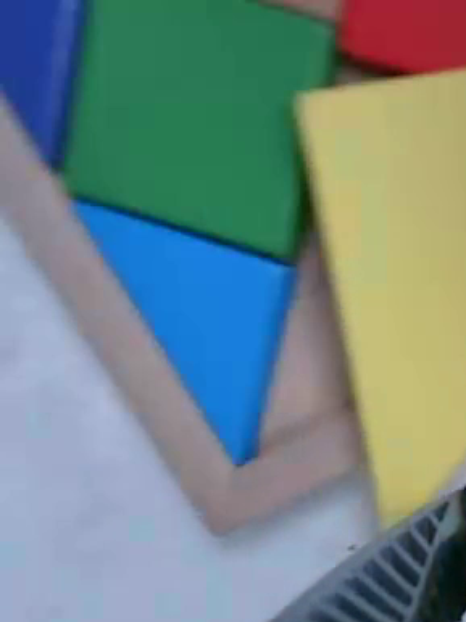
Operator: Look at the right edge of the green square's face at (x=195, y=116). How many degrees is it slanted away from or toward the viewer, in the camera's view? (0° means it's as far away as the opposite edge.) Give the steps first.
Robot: Normal (right, down, forward): x=-0.38, y=0.07, z=-0.92
Result: Toward the viewer by 24 degrees
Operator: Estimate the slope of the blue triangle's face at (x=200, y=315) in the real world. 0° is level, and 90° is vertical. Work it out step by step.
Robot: Normal (right, down, forward): x=-0.40, y=0.09, z=-0.91
Up: x=-0.36, y=0.07, z=-0.93
Result: 3 degrees
